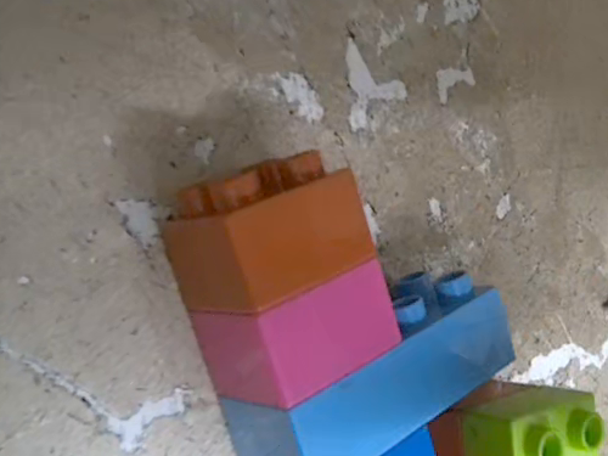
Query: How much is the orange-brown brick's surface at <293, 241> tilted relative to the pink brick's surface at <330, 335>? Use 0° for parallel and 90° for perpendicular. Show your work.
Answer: Normal (right, down, forward): x=0.50, y=-0.03, z=-0.87
Other normal: x=0.51, y=-0.04, z=-0.86
Result: 1°.
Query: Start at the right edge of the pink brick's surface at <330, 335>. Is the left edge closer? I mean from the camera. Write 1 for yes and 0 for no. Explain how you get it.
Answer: Normal (right, down, forward): x=0.51, y=-0.04, z=-0.86
Result: 1
